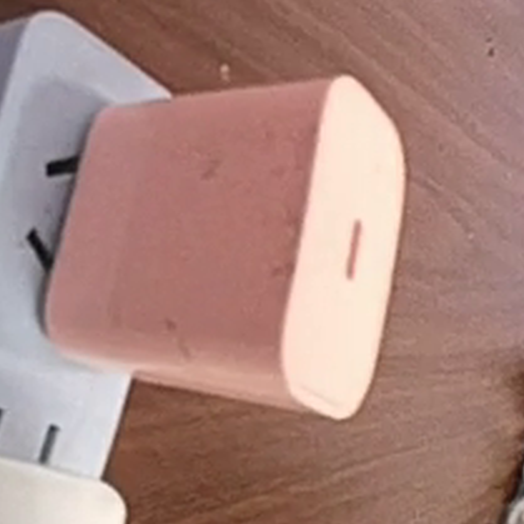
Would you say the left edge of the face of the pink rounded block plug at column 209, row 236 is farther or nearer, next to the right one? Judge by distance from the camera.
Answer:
Farther.
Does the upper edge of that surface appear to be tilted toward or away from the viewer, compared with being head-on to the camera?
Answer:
Away.
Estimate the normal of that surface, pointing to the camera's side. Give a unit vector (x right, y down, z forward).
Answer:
x=-0.46, y=-0.27, z=-0.85
